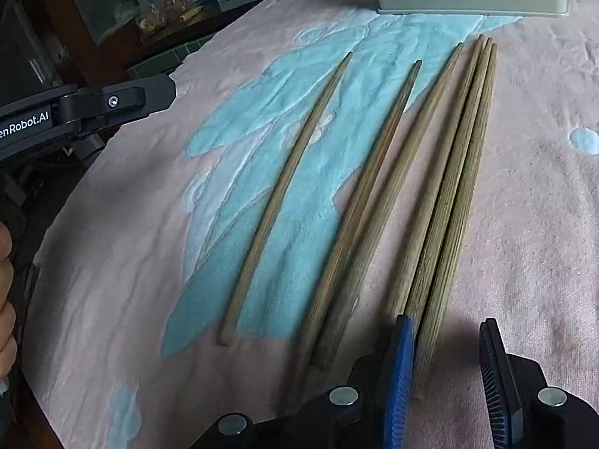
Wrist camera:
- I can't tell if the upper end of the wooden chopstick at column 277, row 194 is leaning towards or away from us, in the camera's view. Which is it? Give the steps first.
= Ends: upper column 350, row 51; lower column 224, row 346
Axis, lower to upper (right, down, forward): (0.29, -0.81, 0.51)
Result: away
